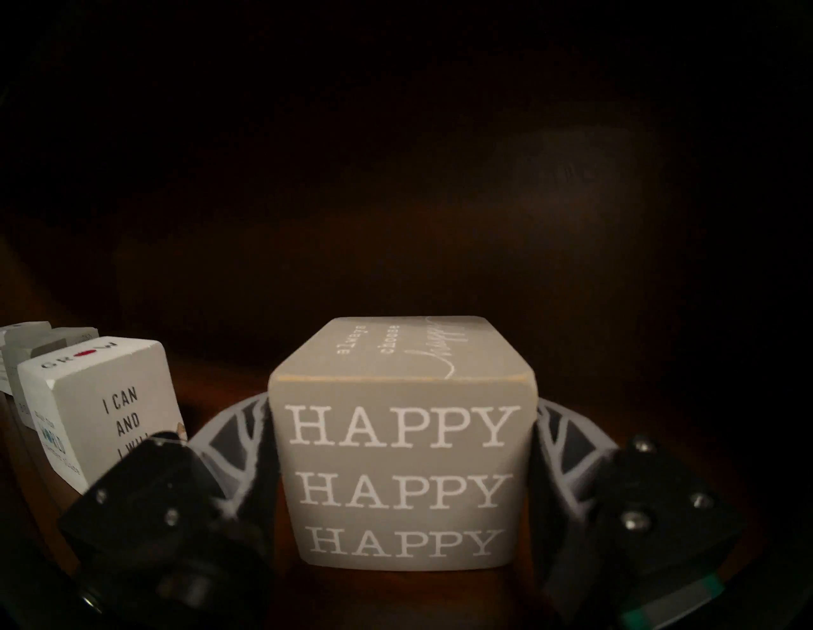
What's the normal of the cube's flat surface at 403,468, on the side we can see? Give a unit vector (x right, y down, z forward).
(-0.01, 0.21, -0.98)
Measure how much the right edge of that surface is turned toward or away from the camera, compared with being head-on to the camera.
toward by 2°
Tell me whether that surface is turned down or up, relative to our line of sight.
down
